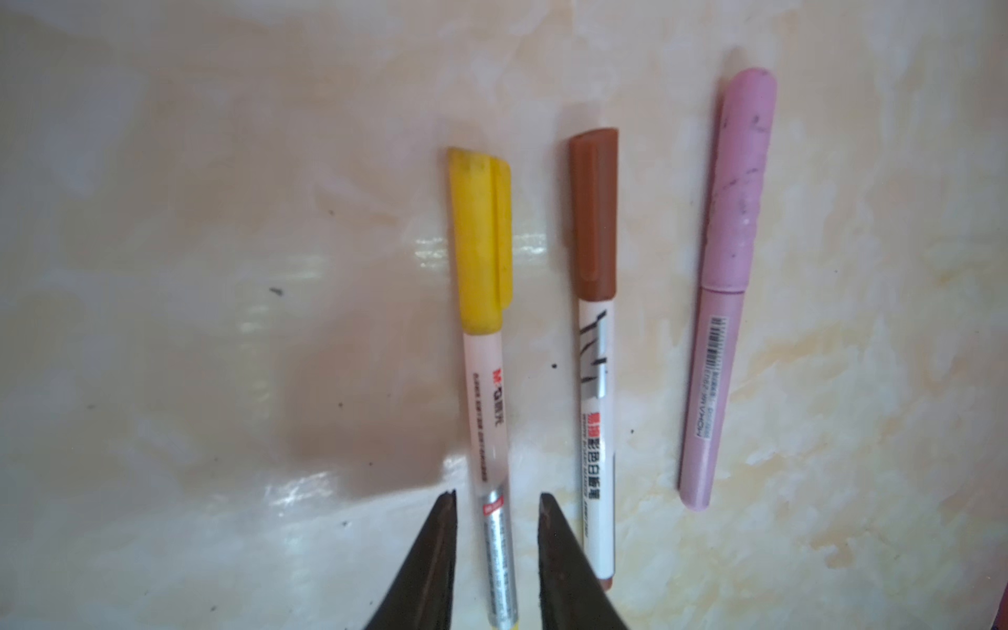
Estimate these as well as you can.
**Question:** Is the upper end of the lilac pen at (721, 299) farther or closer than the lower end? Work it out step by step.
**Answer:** Ends: upper (753, 67); lower (691, 509)
Axis, lower to upper (right, down, forward): x=-0.02, y=-0.96, z=-0.29
Result: closer

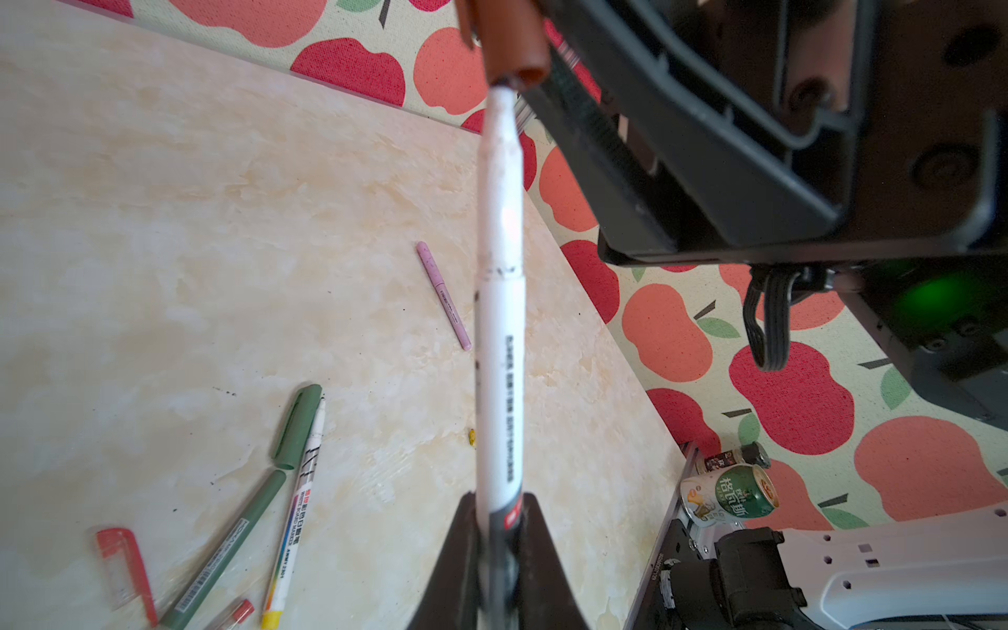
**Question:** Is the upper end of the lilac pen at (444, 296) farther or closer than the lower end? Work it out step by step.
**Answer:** Ends: upper (418, 241); lower (468, 350)
Axis, lower to upper (right, down, forward): x=-0.46, y=-0.87, z=0.19
Result: farther

